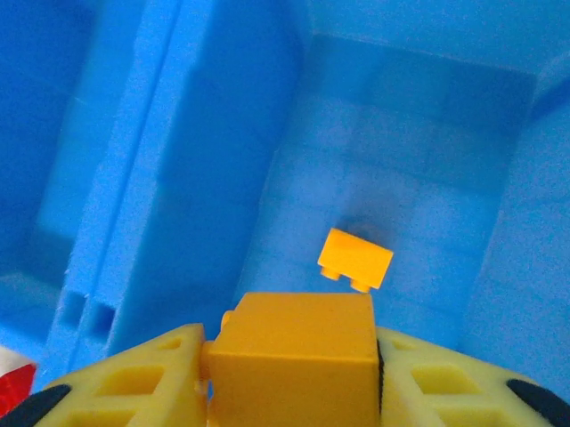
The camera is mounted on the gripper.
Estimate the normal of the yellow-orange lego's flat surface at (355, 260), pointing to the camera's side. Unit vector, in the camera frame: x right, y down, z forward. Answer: [-0.22, -0.02, -0.97]
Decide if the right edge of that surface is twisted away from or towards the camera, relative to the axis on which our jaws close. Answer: Towards.
